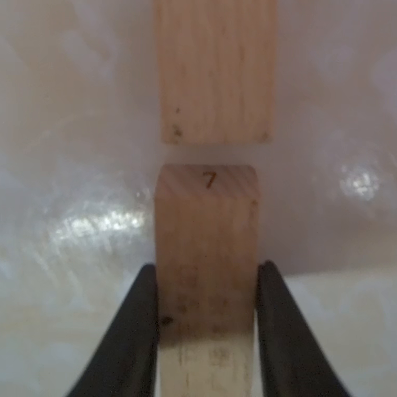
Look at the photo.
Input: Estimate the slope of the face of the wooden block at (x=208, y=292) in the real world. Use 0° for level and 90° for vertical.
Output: 3 degrees
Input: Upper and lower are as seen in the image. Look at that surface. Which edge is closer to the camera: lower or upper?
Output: upper
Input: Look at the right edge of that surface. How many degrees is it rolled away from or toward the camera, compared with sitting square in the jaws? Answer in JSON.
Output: {"direction": "away", "degrees": 1}
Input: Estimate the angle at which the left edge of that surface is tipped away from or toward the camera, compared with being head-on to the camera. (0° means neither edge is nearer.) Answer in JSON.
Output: {"direction": "toward", "degrees": 2}
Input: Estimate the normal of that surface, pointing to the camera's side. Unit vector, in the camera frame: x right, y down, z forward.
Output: [0.00, 0.51, -0.86]
